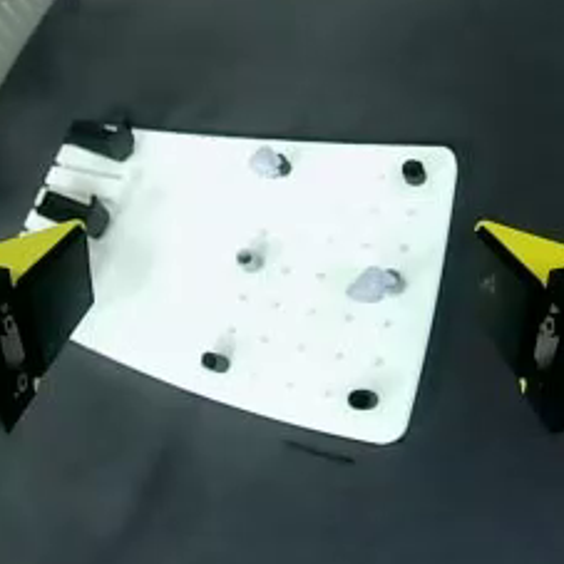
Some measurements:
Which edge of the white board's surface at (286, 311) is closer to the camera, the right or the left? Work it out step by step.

Normal (right, down, forward): [-0.38, -0.27, -0.88]
Result: the right edge

